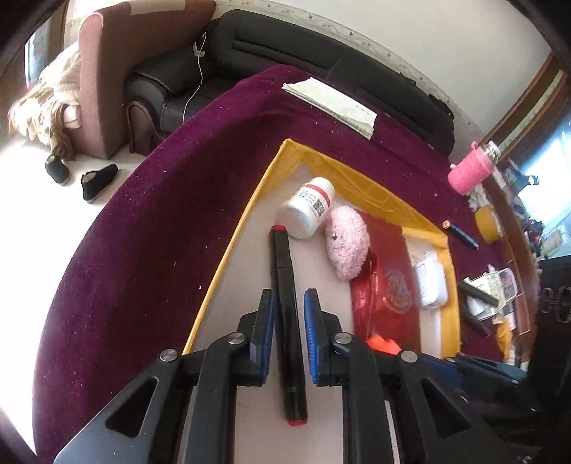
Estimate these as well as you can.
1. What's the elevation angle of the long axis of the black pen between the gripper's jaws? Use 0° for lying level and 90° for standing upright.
4 degrees
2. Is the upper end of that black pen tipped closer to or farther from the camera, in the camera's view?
farther from the camera
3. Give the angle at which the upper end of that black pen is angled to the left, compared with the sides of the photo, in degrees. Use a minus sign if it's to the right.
6
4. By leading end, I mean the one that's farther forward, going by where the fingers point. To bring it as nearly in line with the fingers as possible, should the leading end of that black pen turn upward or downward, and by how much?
turn it downward by 43 degrees
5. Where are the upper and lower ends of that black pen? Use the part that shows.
(277, 224) and (297, 425)
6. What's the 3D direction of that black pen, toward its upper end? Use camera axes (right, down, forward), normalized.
(-0.09, -0.82, 0.56)
